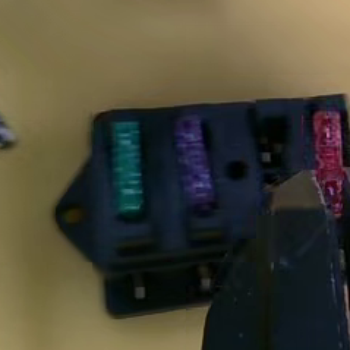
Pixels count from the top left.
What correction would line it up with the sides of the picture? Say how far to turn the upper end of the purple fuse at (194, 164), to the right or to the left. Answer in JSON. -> {"turn": "right", "degrees": 9}
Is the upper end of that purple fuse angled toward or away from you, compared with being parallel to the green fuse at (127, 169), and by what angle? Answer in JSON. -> {"direction": "toward", "degrees": 2}
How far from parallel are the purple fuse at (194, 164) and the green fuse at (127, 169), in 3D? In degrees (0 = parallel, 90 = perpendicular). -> 4 deg
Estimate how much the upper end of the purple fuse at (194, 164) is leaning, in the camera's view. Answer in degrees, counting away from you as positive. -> 20
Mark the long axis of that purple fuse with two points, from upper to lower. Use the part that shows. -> (186, 115) and (202, 212)
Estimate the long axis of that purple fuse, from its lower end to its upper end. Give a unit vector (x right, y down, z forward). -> (-0.14, -0.94, 0.32)
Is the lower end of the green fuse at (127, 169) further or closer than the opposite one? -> Closer
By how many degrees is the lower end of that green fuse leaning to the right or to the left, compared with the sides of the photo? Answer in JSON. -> {"direction": "right", "degrees": 3}
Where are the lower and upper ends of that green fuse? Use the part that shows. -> (130, 218) and (125, 121)
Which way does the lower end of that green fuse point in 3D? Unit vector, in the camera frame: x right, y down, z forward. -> (0.08, 0.93, -0.35)
